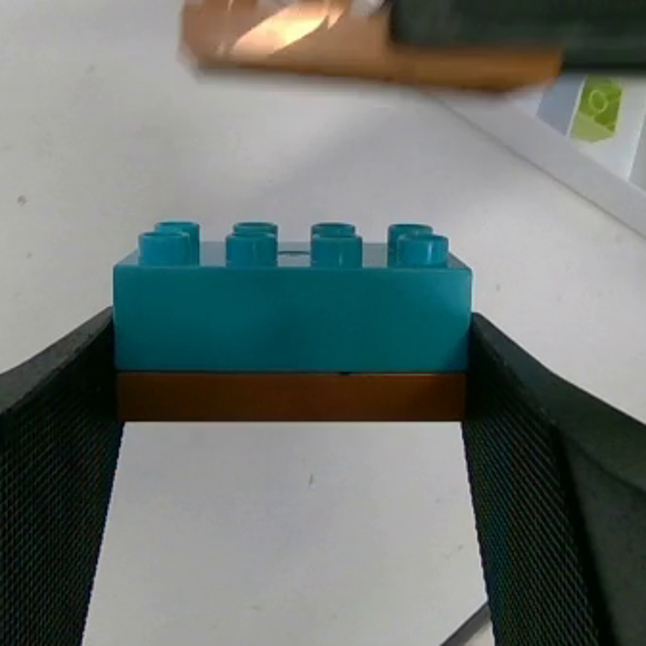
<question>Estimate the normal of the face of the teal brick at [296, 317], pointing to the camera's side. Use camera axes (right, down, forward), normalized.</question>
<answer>(0.07, 0.20, -0.98)</answer>
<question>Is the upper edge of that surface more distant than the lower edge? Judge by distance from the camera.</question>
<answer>no</answer>
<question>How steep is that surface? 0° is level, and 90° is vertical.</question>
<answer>25 degrees</answer>
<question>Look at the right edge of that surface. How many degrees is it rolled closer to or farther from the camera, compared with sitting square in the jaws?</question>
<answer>4 degrees farther from the camera</answer>
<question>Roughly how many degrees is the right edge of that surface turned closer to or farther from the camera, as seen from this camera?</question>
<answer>2 degrees farther from the camera</answer>
